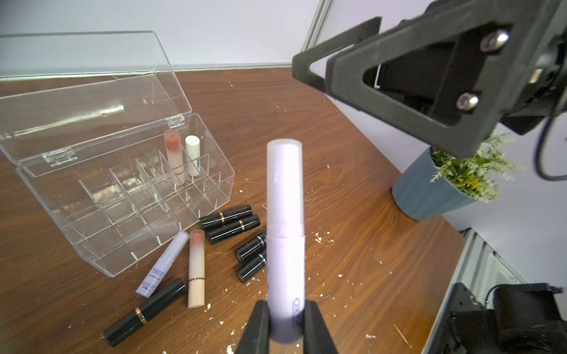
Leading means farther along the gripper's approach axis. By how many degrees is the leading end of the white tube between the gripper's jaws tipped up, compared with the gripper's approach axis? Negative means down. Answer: 60
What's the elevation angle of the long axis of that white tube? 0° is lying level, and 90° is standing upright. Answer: 29°.
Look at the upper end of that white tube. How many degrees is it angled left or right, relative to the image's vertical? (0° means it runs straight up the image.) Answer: Left by 1°.
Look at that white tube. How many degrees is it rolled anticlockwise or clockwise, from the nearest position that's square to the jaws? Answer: 0°.
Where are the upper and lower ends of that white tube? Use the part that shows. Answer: [285, 139] and [287, 343]
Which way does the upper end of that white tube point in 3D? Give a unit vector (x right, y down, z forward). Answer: (-0.01, -0.99, 0.13)
